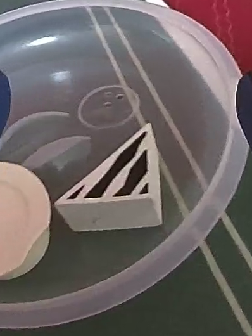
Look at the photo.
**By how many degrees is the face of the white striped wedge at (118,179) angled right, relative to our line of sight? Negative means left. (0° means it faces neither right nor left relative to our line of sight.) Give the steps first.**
Normal (right, down, forward): [-0.21, -0.57, -0.79]
Result: -15

